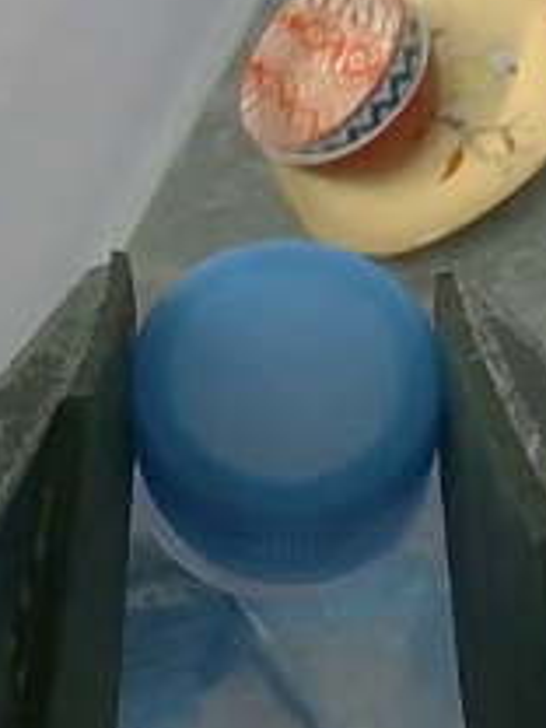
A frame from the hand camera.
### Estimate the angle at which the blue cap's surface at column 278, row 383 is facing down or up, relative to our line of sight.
Up by 23°.

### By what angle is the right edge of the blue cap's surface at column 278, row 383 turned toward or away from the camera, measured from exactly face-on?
Toward by 2°.

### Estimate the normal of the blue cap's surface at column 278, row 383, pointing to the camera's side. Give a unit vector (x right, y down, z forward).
x=-0.03, y=-0.40, z=-0.91

